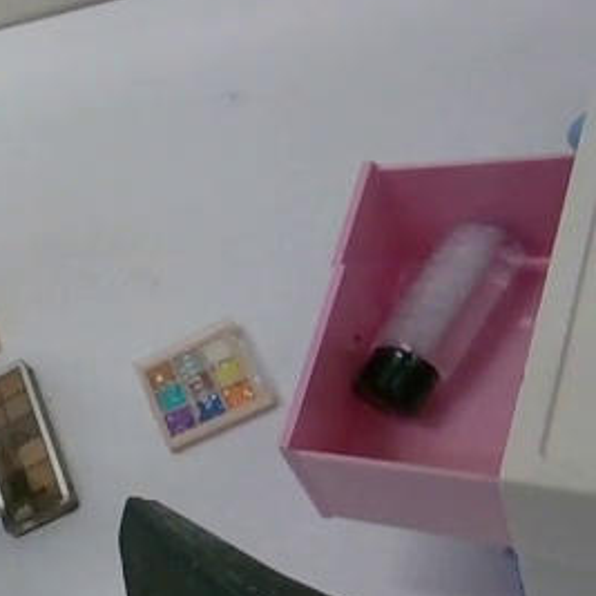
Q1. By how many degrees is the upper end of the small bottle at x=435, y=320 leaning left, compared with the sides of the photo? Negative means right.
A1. -34

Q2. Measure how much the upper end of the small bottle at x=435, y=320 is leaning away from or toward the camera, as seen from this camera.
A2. Away by 29 degrees

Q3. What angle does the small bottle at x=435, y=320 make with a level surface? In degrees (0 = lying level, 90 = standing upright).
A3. 4 degrees

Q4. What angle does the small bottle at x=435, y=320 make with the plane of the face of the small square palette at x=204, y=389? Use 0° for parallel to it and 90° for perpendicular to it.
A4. 3 degrees

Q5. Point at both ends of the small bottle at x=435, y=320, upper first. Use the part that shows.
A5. x=498, y=227 and x=377, y=406

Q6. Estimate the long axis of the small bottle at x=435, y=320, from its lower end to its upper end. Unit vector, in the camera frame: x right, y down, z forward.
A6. x=0.48, y=-0.75, z=0.45

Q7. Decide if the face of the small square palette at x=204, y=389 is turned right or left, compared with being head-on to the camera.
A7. Left

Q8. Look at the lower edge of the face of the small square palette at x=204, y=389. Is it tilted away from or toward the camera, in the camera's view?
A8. Toward

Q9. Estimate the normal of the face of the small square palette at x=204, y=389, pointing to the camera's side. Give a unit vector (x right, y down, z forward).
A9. x=-0.24, y=-0.55, z=-0.80

